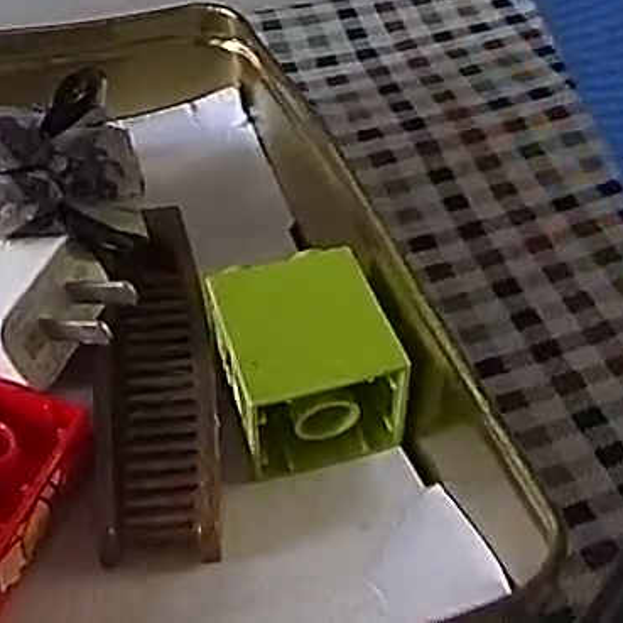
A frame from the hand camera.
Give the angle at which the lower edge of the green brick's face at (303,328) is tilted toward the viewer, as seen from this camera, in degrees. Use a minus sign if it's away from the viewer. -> 40
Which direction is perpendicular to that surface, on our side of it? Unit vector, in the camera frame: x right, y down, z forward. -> x=-0.05, y=-0.65, z=-0.76
